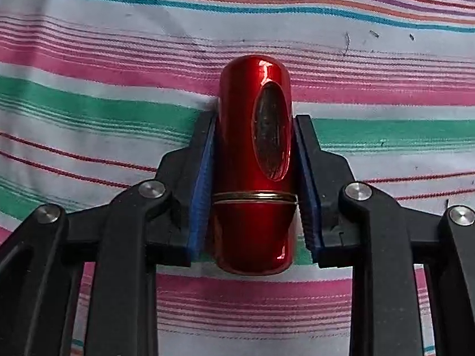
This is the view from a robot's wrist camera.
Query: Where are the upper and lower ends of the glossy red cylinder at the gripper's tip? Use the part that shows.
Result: (257, 55) and (250, 275)
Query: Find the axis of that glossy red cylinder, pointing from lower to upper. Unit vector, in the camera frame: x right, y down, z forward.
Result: x=0.04, y=-1.00, z=0.06
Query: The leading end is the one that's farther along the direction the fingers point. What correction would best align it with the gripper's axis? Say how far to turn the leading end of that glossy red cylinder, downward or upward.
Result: turn it 48 deg down
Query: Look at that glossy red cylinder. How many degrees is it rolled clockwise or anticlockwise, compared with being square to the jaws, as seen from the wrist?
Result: 2 deg clockwise
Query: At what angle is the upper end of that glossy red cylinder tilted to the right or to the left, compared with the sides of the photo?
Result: 2 deg right
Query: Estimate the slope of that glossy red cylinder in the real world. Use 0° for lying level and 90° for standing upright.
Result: 1 deg
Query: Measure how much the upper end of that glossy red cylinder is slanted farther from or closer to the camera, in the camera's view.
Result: 6 deg farther
